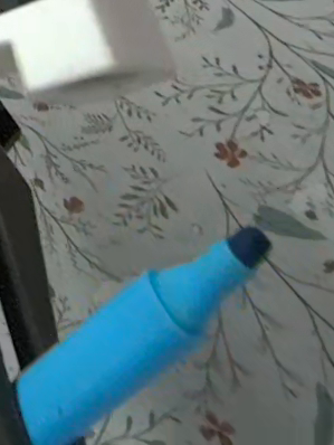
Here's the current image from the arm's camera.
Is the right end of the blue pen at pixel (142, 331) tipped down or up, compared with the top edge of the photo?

Up.

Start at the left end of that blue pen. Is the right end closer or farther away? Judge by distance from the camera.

Closer.

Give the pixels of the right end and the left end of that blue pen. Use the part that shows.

(268, 238) and (19, 423)

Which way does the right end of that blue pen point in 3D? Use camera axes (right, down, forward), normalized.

(0.70, -0.59, -0.41)

